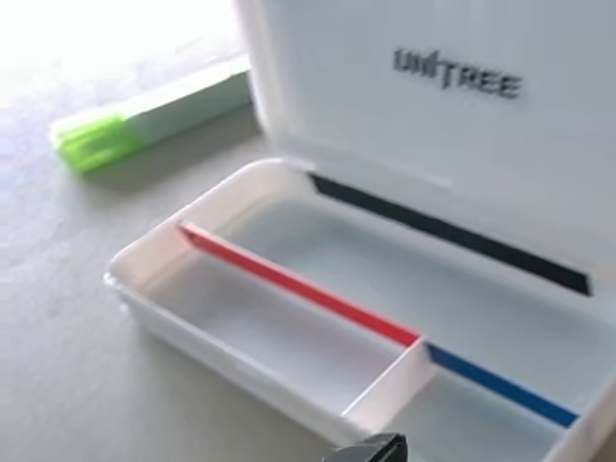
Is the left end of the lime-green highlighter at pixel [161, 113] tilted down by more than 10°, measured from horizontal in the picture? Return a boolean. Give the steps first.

Ends: left [59, 155]; right [256, 75]
Result: true

